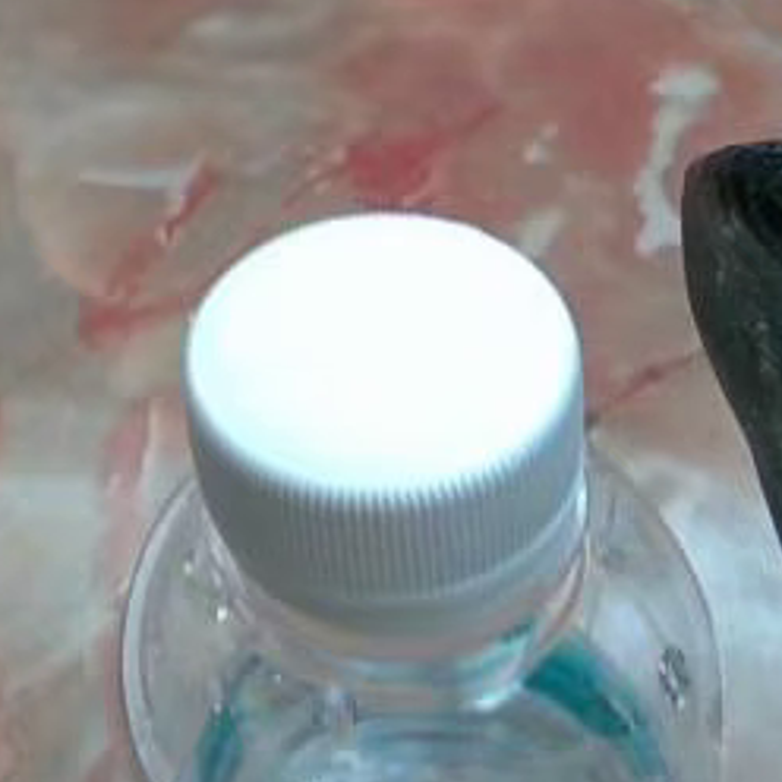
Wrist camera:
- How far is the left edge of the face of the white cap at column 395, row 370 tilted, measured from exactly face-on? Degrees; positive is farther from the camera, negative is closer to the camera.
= 6
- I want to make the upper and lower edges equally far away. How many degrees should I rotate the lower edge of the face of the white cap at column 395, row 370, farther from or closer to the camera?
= turn it farther from the camera by 41 degrees
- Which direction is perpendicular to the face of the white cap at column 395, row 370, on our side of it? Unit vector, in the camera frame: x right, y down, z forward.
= x=-0.08, y=-0.64, z=-0.76
